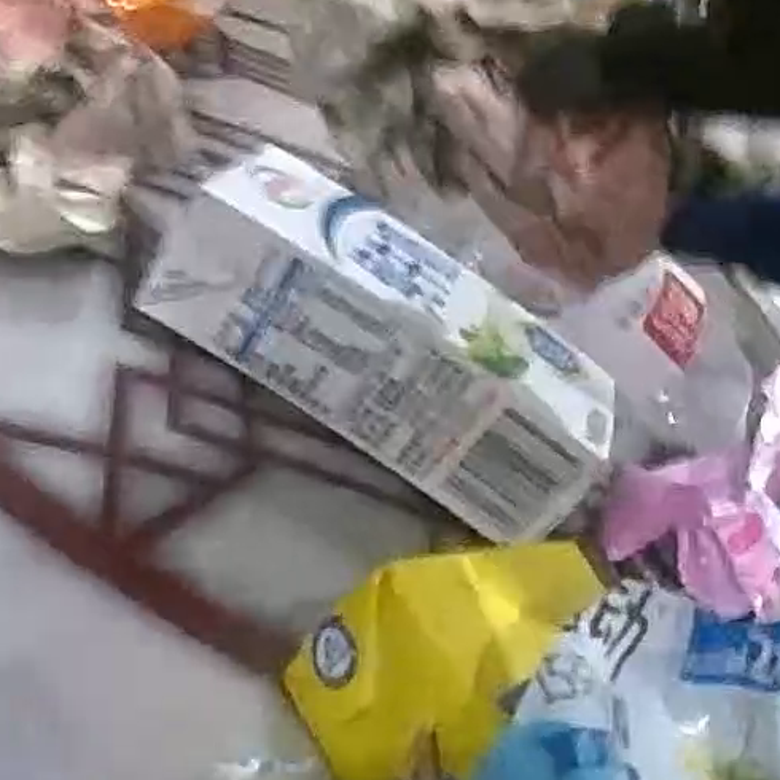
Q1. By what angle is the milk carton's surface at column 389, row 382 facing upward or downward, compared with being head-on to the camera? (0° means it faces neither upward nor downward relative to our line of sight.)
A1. downward by 24 degrees

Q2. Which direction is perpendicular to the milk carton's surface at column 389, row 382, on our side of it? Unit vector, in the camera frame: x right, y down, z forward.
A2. [-0.23, 0.40, -0.89]

